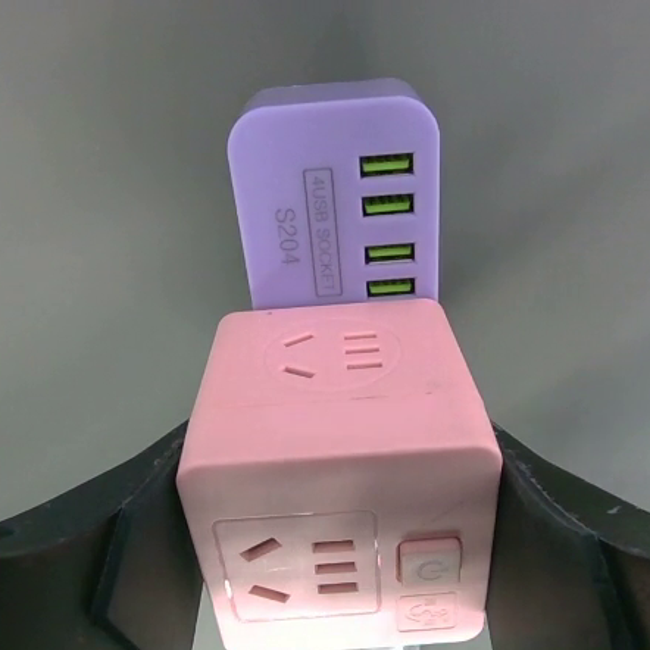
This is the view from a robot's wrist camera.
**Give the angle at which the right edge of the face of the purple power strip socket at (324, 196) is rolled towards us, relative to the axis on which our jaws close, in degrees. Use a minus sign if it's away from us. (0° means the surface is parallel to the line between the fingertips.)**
-3

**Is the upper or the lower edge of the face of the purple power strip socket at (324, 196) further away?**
Lower.

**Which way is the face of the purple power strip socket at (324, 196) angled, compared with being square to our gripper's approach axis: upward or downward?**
Up.

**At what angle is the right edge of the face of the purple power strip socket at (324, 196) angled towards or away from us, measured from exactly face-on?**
Away by 1°.

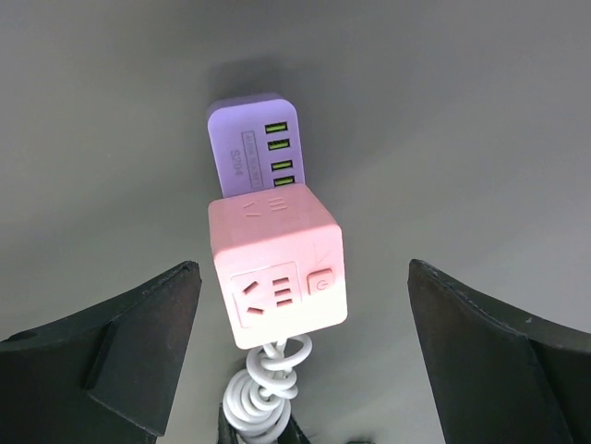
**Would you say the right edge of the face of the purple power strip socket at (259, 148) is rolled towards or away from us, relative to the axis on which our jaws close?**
Away.

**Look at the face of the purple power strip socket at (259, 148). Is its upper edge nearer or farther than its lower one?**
Nearer.

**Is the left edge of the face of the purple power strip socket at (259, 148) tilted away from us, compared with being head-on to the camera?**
No.

